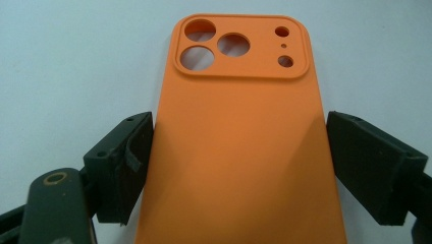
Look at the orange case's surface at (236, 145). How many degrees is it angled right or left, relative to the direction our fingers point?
2° left

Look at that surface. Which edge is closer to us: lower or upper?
Lower

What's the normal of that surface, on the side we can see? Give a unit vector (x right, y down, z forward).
(-0.03, -0.40, -0.92)

